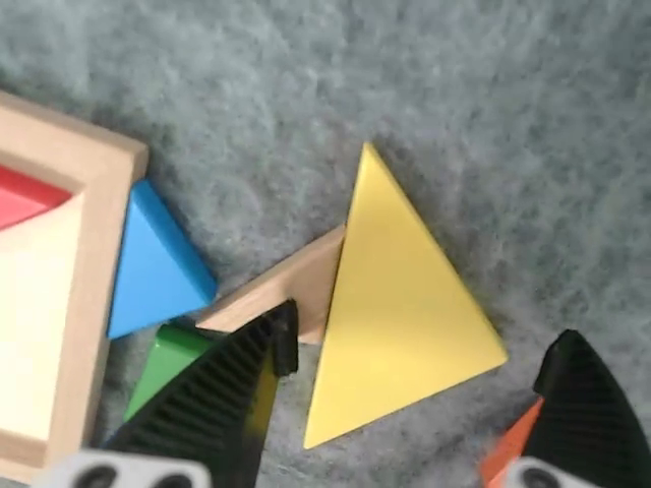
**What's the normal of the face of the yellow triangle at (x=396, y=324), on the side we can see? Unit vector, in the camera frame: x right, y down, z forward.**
x=-0.08, y=0.45, z=-0.89

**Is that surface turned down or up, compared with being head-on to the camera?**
Down

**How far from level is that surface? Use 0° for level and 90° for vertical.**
2 deg

